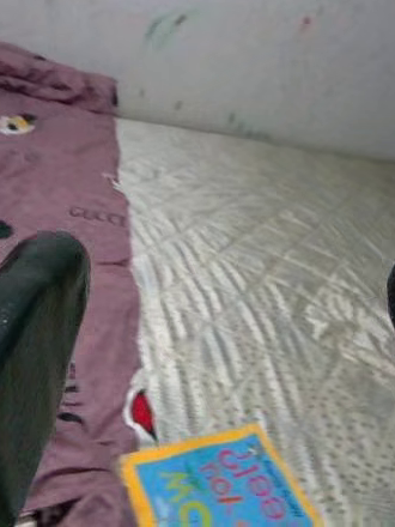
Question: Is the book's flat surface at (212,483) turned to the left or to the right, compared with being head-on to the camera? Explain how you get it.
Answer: Normal (right, down, forward): [0.33, -0.81, -0.49]
Result: Right

